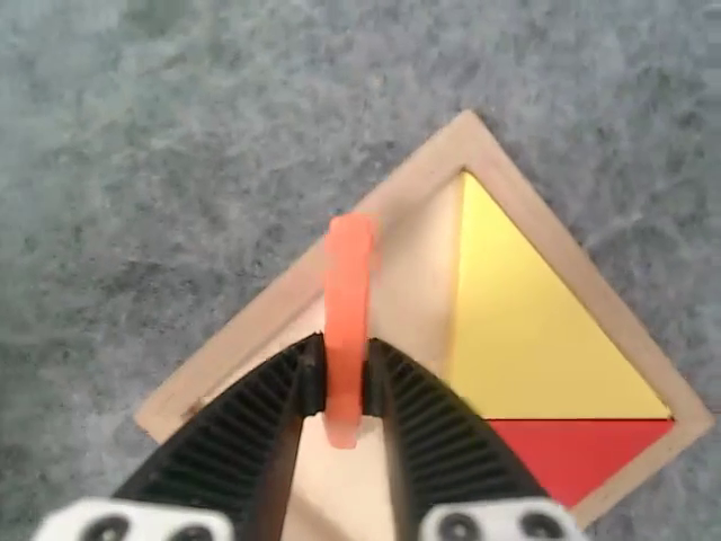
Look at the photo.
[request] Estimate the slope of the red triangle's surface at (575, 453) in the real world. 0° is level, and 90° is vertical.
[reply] 3 degrees
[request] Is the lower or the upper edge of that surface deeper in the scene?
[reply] the lower edge
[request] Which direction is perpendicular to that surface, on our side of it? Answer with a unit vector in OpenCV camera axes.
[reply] (0.04, 0.21, -0.98)
